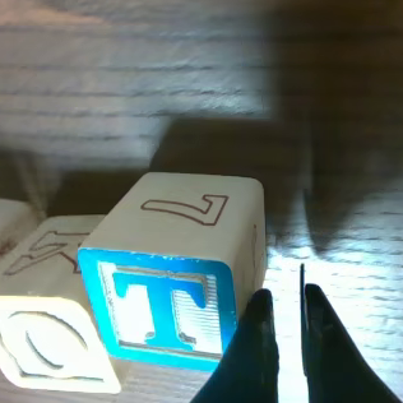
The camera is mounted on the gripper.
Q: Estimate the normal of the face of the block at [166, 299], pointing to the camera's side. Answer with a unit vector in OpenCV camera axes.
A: [-0.28, 0.46, -0.84]
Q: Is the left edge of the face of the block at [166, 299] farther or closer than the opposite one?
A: Farther.
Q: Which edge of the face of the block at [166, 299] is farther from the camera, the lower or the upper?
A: Lower.
